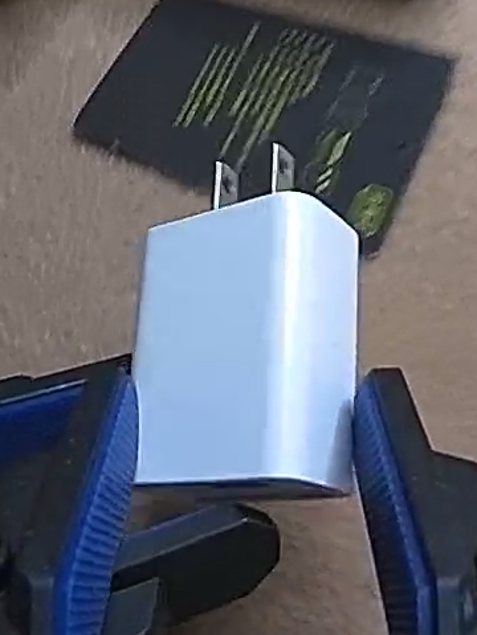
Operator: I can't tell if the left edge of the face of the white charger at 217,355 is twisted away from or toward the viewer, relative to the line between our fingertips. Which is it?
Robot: Away
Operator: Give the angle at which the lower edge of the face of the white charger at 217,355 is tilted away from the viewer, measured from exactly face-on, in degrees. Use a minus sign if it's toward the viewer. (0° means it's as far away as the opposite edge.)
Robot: -19
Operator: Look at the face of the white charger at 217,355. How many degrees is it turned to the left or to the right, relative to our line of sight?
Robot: 35° left
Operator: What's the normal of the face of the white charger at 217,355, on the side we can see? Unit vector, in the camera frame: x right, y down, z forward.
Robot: (-0.54, -0.30, -0.78)
